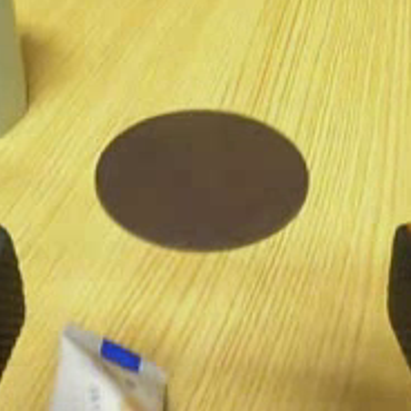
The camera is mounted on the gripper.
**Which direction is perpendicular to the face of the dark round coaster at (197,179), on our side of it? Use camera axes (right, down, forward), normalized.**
[-0.01, -0.58, -0.81]

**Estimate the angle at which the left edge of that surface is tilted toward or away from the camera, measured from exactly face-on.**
Away by 1°

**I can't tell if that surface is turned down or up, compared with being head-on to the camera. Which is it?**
Up

